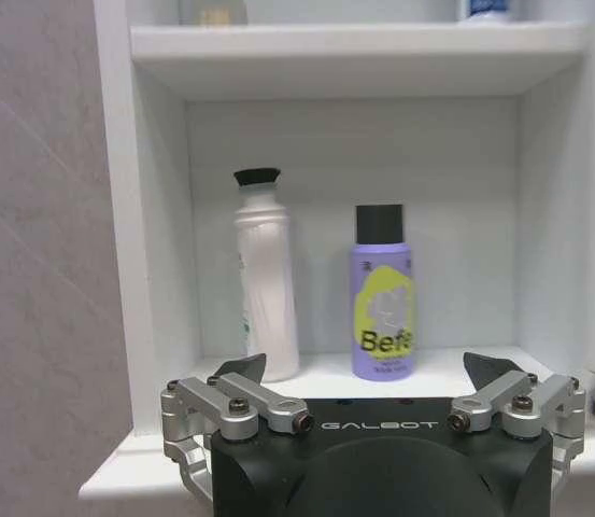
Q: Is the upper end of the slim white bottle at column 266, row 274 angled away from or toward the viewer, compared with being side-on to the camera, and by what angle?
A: 6 degrees toward
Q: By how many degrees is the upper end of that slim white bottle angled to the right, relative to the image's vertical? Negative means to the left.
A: -5
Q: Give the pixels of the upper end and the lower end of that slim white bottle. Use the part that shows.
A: column 256, row 167 and column 276, row 381
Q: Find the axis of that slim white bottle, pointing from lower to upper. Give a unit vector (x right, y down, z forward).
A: x=-0.08, y=-0.99, z=-0.07
